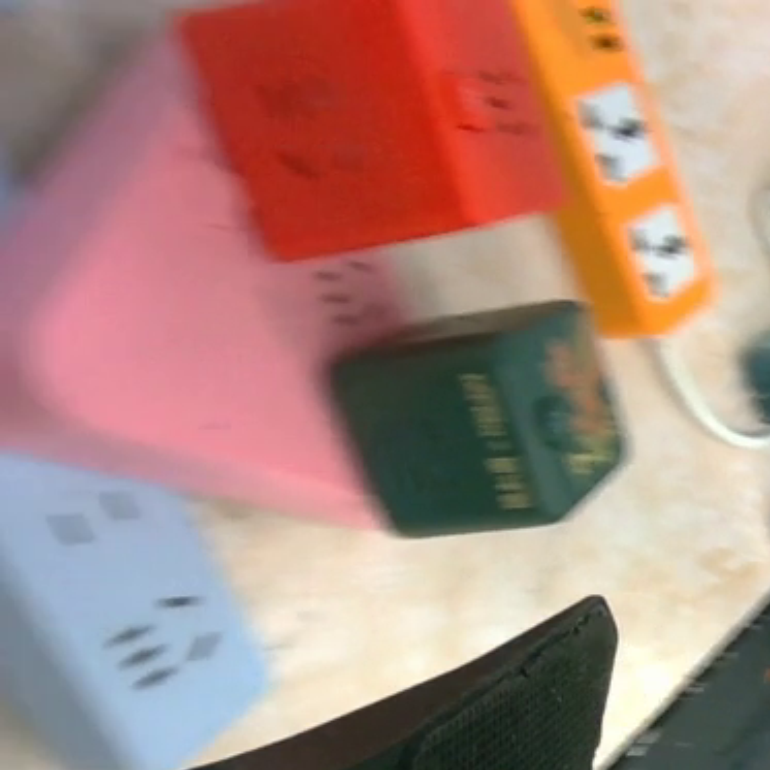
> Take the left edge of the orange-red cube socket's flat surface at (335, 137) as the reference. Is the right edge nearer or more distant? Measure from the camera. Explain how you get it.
Normal (right, down, forward): x=-0.52, y=0.30, z=-0.80
Result: nearer
